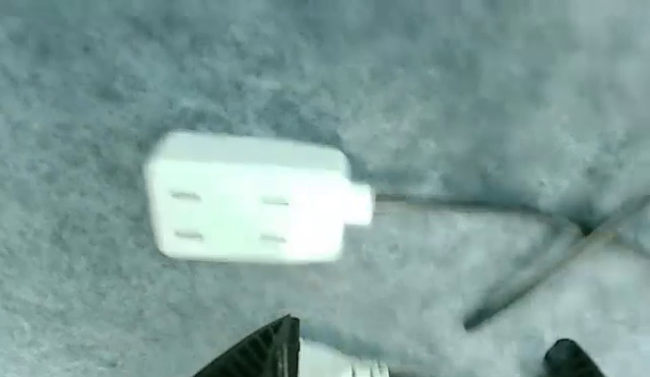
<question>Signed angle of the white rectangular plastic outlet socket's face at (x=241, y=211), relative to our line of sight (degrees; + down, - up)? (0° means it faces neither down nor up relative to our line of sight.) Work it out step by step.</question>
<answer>Normal (right, down, forward): (0.00, 0.54, -0.84)
Result: 36</answer>
